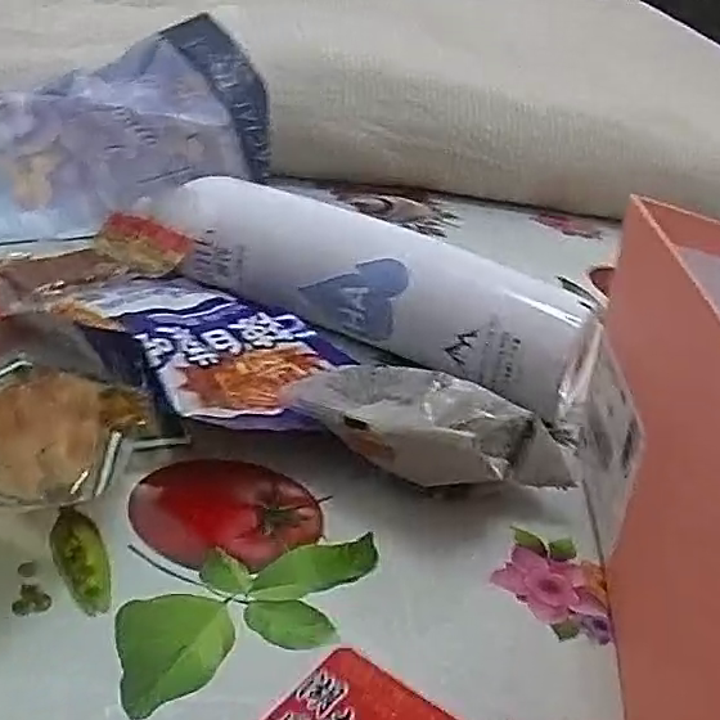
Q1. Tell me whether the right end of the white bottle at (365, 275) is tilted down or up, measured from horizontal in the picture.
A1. down

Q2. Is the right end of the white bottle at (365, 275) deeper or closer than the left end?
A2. closer

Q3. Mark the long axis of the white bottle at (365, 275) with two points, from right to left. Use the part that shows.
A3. (575, 366) and (146, 207)

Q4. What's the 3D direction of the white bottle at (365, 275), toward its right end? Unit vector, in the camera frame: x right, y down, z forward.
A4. [0.88, 0.35, -0.33]

